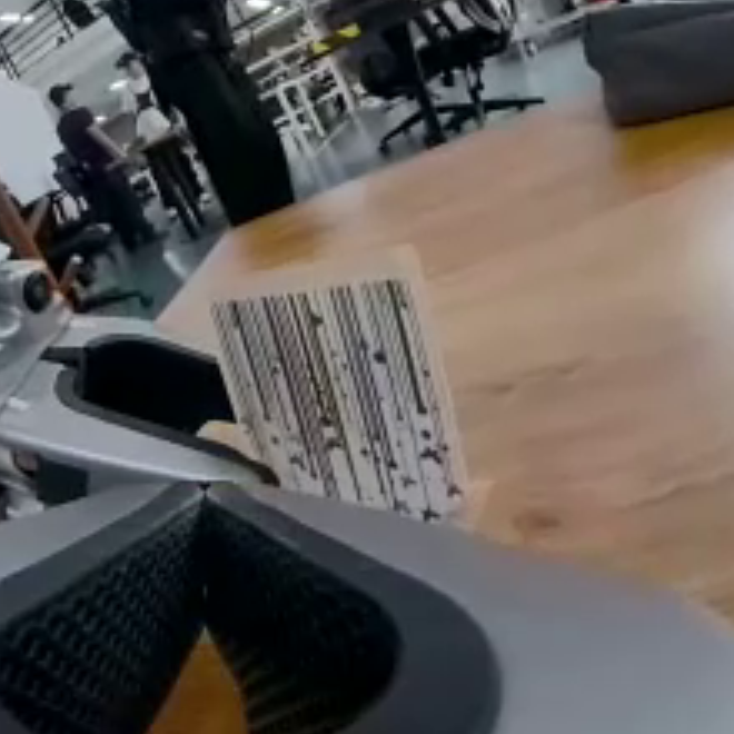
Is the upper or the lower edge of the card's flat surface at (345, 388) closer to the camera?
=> upper
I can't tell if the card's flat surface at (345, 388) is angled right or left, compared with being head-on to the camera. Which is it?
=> left
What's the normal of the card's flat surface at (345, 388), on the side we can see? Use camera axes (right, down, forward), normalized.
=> [-0.42, 0.42, -0.81]
